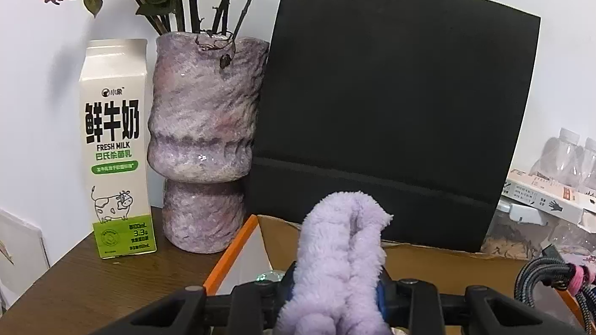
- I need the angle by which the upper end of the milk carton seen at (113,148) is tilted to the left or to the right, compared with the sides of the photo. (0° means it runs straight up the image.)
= to the left by 3°
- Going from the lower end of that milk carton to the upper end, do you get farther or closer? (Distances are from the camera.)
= closer
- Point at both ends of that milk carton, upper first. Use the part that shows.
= (115,39) and (128,256)
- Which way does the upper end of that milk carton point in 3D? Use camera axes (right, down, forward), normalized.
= (0.08, -0.95, -0.29)
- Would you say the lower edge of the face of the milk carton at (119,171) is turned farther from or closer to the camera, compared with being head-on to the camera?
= farther from the camera
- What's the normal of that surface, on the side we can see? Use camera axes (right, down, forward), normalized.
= (0.49, 0.31, -0.82)
